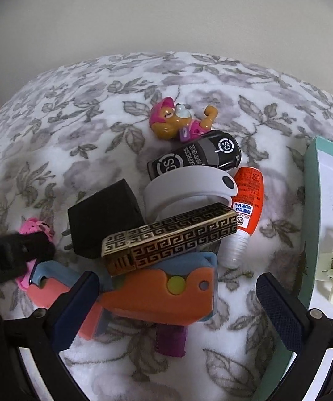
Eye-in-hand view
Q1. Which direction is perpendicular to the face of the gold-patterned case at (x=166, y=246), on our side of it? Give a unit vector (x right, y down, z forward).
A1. x=0.25, y=0.22, z=-0.94

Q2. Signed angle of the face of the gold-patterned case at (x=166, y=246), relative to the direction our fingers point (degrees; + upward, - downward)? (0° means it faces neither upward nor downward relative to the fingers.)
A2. -4

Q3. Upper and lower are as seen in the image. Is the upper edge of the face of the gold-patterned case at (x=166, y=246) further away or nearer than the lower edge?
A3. nearer

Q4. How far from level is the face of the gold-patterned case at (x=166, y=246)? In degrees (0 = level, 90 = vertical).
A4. 46 deg

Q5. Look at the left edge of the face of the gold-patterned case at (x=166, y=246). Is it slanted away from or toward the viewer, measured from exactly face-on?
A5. toward

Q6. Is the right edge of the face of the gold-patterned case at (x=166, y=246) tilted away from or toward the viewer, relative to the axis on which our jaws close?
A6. away

